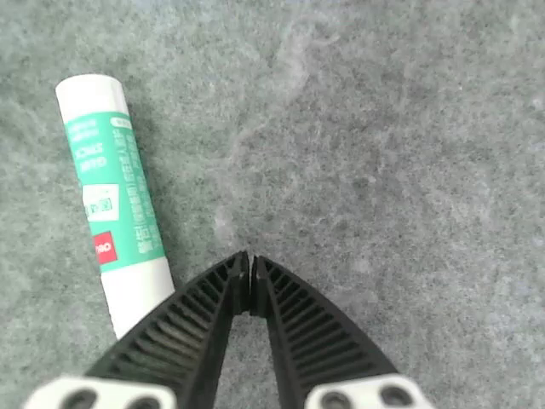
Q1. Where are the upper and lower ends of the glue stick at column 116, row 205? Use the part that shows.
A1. column 83, row 75 and column 147, row 328

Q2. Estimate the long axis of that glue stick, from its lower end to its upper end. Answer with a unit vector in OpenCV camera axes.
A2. (-0.26, -0.96, 0.05)

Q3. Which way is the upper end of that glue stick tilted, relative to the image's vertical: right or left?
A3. left

